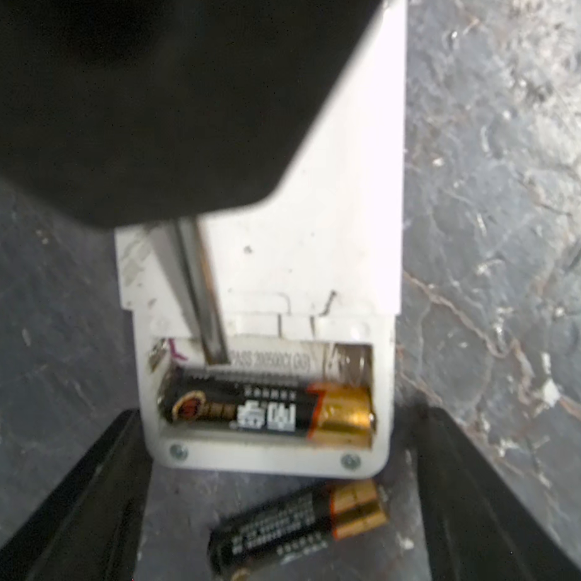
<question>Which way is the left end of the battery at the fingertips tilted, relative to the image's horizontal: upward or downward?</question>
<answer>up</answer>
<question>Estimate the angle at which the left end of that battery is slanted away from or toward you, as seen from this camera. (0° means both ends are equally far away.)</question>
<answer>5 degrees away</answer>
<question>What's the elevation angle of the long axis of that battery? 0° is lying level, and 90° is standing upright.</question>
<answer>2 degrees</answer>
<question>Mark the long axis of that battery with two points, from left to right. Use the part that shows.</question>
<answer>(162, 392) and (374, 423)</answer>
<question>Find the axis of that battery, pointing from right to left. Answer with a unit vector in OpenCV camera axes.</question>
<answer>[-0.99, -0.10, 0.06]</answer>
